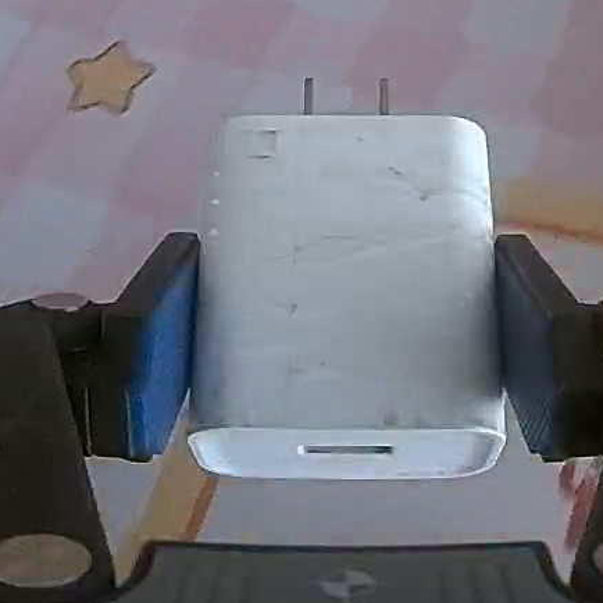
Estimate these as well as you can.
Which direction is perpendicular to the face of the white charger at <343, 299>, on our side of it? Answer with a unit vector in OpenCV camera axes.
(-0.01, -0.38, -0.93)

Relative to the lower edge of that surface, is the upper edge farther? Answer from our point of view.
yes

